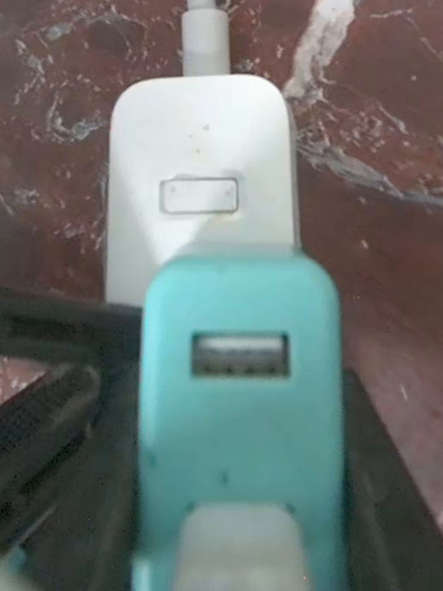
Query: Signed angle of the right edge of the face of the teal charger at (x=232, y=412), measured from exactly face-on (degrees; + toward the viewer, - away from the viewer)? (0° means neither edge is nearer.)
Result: 1
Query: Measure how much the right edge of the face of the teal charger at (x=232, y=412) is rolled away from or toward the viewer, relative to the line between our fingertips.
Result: 1° toward the viewer
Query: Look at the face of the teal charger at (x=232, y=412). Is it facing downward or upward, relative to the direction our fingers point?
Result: Upward
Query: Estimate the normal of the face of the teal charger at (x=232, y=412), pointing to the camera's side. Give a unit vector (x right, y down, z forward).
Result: [-0.04, 0.07, -1.00]
